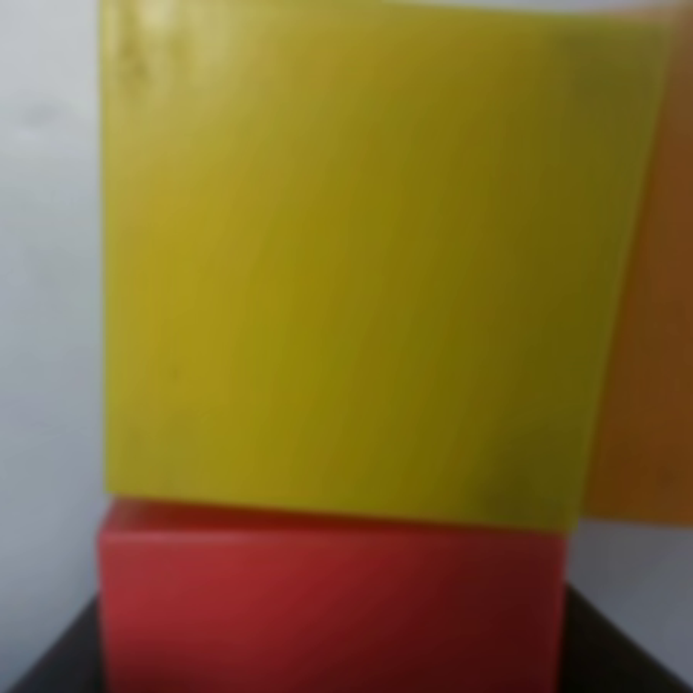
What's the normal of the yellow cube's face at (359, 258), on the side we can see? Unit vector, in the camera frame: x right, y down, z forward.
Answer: (0.08, 0.28, -0.96)
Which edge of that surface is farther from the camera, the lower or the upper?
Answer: Lower.
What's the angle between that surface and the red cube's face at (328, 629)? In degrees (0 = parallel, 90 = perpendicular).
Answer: 2°.
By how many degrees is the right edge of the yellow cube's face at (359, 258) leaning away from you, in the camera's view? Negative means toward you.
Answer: 5
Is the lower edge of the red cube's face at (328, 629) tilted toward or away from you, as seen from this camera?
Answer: Away.
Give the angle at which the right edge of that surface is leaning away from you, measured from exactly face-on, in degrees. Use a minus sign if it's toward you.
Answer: 3
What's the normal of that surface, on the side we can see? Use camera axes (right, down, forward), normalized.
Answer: (0.06, 0.26, -0.96)
